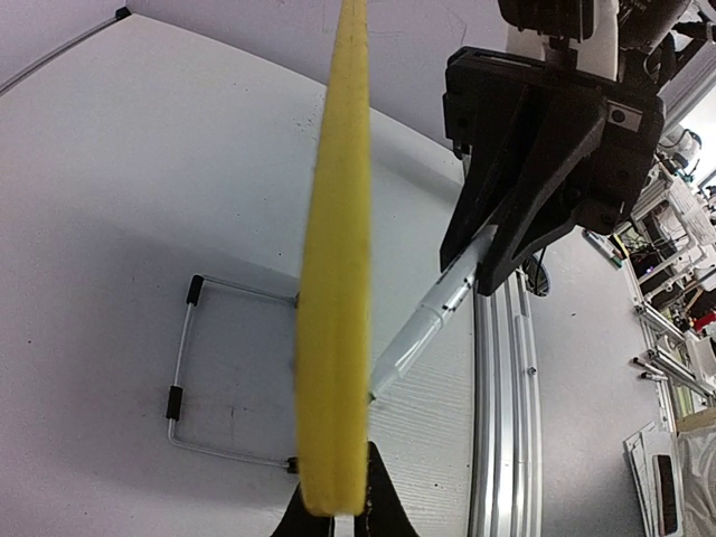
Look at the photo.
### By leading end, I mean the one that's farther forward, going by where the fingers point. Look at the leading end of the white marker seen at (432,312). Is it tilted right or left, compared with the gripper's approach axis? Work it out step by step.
Ends: upper (495,226); lower (366,396)
Axis, lower to upper (right, down, forward): [0.61, -0.61, 0.50]
Fingers: [-0.02, -0.45, 0.90]
Result: right

